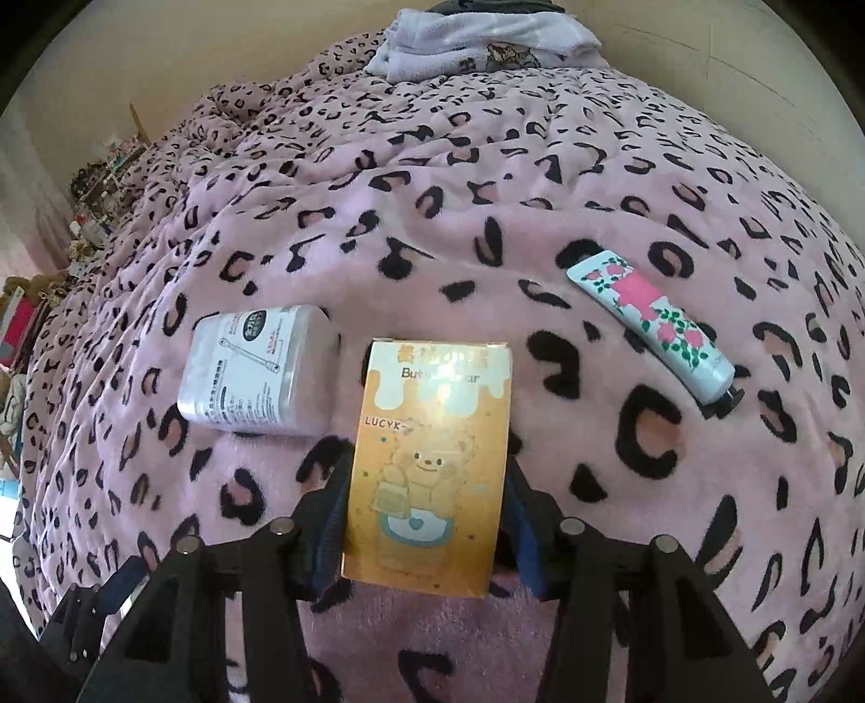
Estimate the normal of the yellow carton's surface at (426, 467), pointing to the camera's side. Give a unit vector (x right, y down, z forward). x=-0.08, y=-0.33, z=-0.94
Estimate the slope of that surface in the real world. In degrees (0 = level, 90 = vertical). 14°
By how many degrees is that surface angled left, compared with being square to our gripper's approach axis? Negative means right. 7
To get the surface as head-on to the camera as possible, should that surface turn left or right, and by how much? turn it right by 6°
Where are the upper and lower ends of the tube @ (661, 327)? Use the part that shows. (579, 253) and (731, 411)
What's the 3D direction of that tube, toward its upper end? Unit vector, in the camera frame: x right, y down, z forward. x=-0.38, y=-0.68, z=0.63
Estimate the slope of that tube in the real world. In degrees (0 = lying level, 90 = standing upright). 5°
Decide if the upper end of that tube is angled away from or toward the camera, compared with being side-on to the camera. away
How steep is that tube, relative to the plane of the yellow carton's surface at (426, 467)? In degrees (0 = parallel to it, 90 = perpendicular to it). 20°
